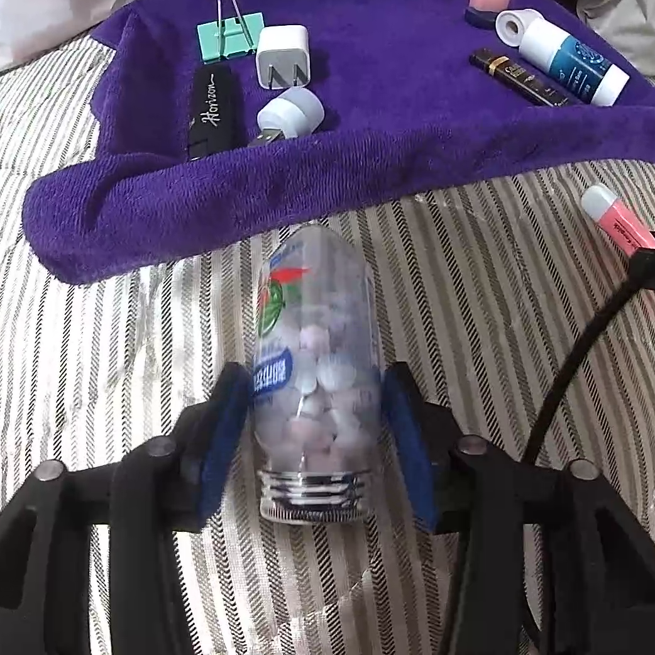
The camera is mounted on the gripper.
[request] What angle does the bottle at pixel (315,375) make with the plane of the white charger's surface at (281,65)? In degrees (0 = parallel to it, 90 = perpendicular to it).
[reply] 78 deg
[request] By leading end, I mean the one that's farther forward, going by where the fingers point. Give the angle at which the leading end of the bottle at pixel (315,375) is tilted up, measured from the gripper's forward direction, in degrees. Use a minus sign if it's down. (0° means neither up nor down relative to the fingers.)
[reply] 55
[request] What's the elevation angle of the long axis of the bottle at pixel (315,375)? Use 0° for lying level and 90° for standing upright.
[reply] 8 deg
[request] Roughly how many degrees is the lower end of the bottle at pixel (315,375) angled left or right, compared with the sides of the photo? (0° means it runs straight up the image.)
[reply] 0 deg
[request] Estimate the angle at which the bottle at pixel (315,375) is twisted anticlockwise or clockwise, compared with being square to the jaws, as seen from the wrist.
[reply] anticlockwise by 1 deg
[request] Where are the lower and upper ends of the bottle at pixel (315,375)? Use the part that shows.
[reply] (316,523) and (314,225)
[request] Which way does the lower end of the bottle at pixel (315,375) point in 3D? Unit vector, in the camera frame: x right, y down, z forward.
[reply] (0.01, 0.98, -0.21)
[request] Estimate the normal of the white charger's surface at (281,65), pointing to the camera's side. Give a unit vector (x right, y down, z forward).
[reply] (0.07, 0.92, -0.39)
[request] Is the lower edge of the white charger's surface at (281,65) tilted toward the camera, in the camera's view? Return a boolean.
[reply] false
